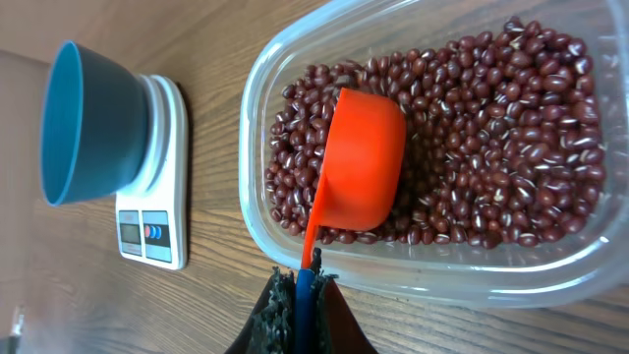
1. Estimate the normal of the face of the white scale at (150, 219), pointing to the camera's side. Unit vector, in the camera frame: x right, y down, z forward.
x=-0.63, y=0.03, z=-0.78
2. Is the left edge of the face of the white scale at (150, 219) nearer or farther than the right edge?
farther
